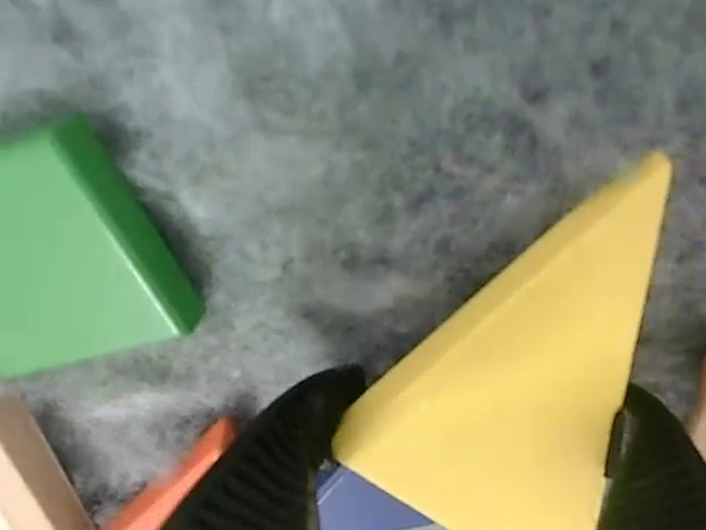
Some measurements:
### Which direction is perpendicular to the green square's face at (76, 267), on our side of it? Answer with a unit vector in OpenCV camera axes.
x=-0.16, y=0.55, z=-0.82

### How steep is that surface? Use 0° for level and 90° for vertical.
1 degree

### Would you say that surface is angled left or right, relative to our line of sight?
left

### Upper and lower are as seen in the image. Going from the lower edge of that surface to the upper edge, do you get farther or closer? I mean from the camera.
closer

